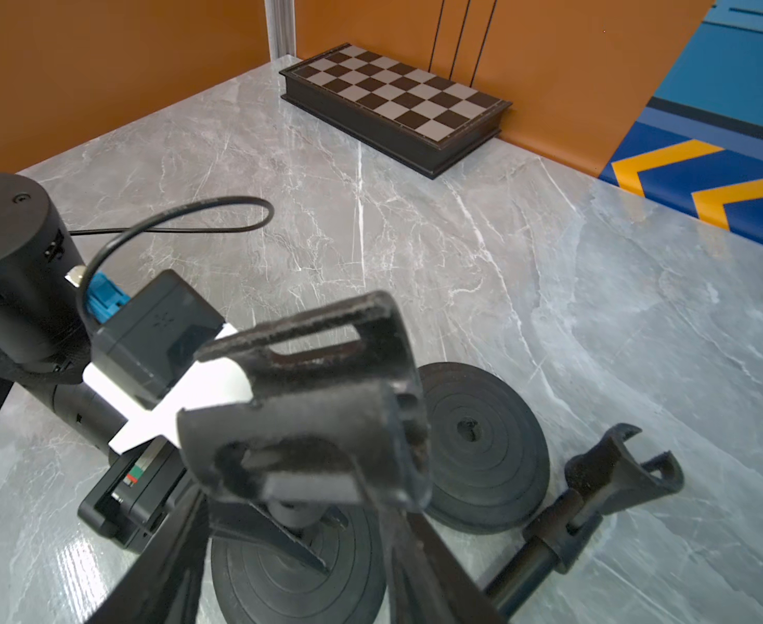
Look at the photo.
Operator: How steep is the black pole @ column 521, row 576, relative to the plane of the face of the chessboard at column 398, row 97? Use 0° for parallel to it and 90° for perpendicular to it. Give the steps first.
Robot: Ends: lower column 493, row 606; upper column 548, row 546
Axis, upper to lower (right, down, forward): (-0.74, 0.54, -0.40)
Other normal: (0.13, -0.59, -0.80)
Result: 5°
